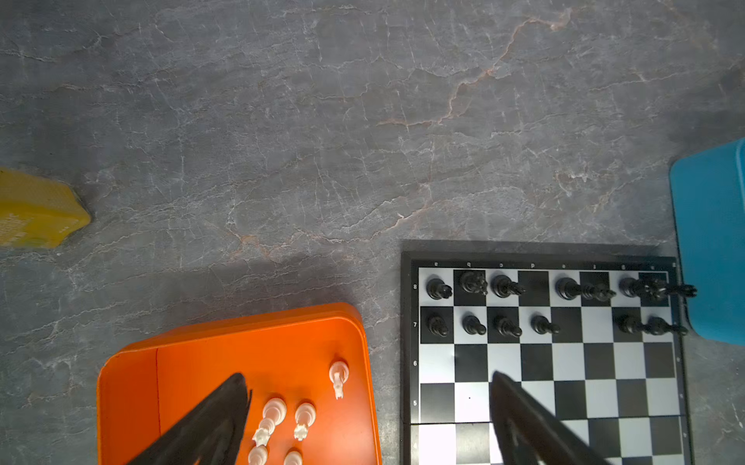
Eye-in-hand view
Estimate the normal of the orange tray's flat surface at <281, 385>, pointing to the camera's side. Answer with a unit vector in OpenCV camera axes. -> [0.08, -0.11, -0.99]
